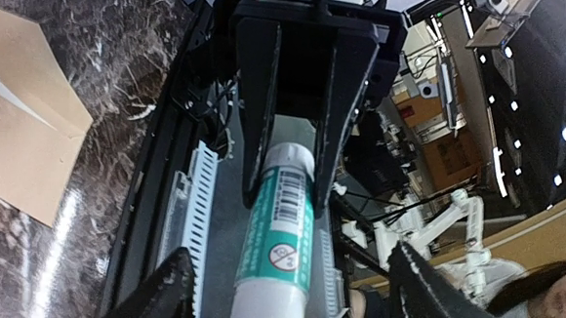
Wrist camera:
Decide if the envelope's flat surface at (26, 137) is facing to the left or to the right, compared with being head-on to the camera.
To the right.
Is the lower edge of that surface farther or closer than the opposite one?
Closer.
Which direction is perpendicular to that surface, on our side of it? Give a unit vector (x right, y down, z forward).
(0.85, -0.31, -0.43)
